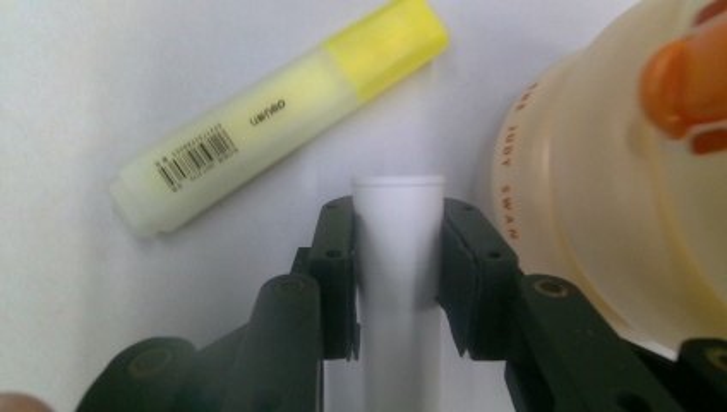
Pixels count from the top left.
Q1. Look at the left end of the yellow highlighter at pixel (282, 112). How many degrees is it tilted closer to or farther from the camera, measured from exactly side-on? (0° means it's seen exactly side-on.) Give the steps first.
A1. Ends: left (120, 216); right (437, 14)
Axis, right to left (right, down, forward): x=-0.80, y=0.57, z=-0.16
Result: Closer by 9 degrees.

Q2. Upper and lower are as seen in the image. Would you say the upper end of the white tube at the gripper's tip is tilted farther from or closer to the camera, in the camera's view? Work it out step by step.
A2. Ends: upper (393, 176); lower (404, 411)
Axis, lower to upper (right, down, forward): x=-0.06, y=-0.99, z=-0.14
Result: Closer.

